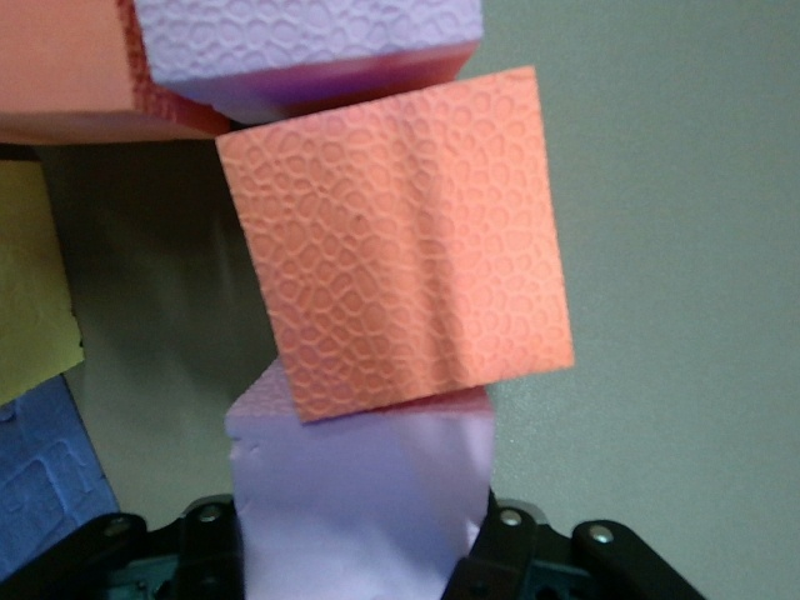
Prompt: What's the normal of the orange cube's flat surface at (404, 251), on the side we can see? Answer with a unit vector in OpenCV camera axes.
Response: (0.01, 0.21, -0.98)

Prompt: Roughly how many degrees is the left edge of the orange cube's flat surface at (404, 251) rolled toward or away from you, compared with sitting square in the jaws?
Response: 1° toward.

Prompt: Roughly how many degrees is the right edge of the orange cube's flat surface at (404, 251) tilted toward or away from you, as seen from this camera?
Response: 1° away.

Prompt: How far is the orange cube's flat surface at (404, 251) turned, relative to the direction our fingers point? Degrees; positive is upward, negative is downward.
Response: -8

